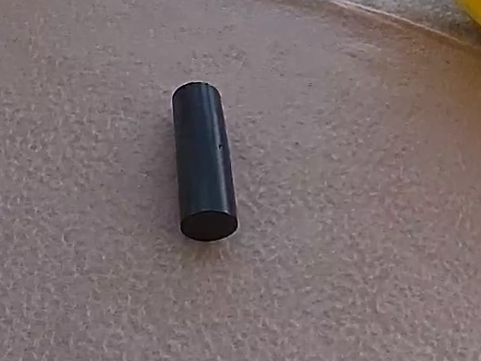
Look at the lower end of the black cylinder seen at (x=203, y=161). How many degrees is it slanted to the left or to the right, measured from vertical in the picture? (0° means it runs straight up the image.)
6 degrees right
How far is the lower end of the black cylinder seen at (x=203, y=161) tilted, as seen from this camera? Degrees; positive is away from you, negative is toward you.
-38
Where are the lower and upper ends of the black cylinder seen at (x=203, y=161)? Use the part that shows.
(x=210, y=240) and (x=194, y=82)
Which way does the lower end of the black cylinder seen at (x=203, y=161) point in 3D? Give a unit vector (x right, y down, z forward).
x=0.10, y=0.82, z=-0.56
